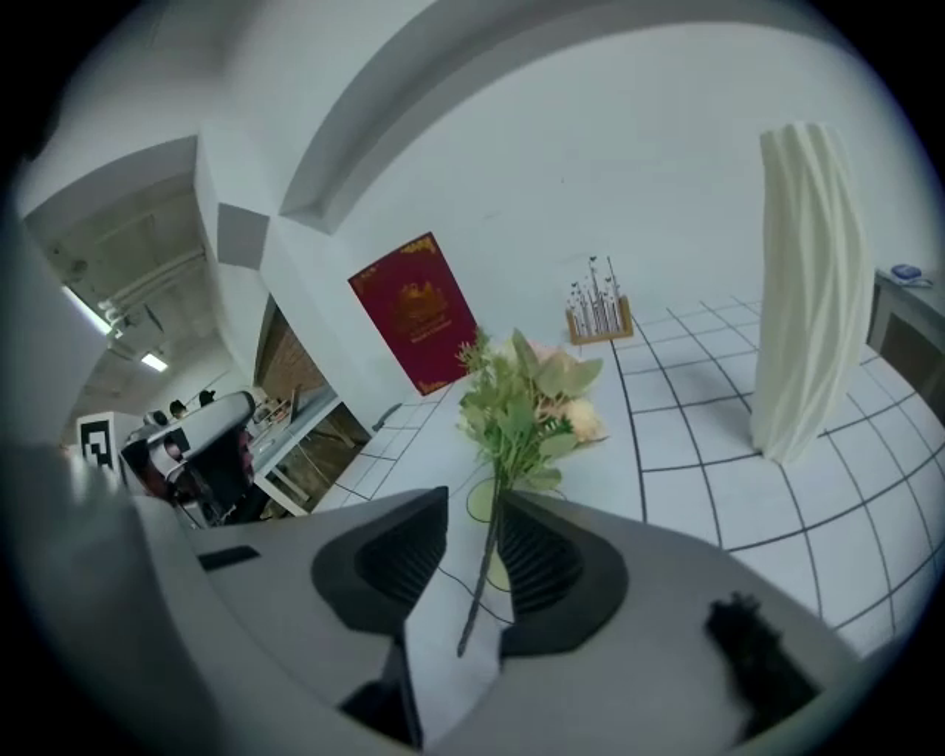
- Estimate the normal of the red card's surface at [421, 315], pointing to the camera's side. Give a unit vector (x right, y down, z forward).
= x=0.12, y=0.42, z=-0.90
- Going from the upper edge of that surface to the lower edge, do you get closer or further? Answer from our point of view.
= Further.
